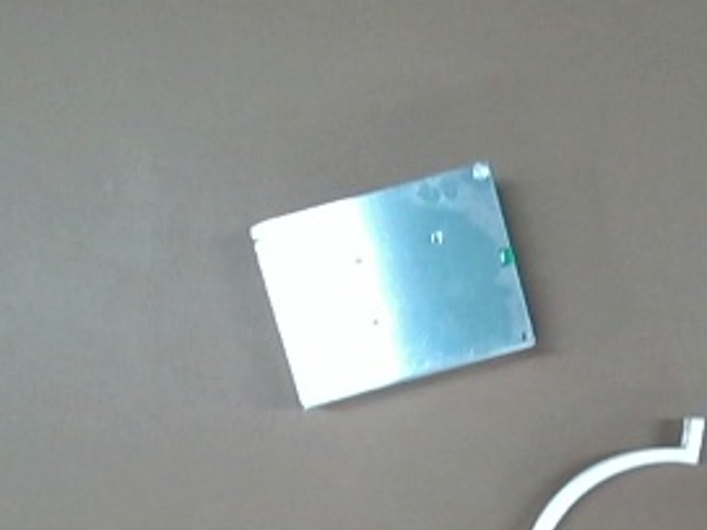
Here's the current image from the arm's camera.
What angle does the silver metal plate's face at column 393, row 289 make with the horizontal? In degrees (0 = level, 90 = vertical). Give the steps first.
Normal (right, down, forward): (-0.10, -0.09, -0.99)
Up: (-0.11, -0.10, -0.99)
Result: 1 deg.
